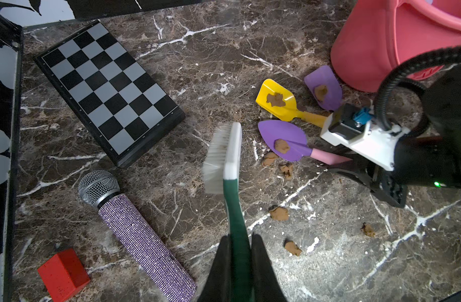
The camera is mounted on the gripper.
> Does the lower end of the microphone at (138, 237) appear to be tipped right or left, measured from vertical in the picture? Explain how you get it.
Ends: lower (189, 301); upper (87, 173)
Result: right
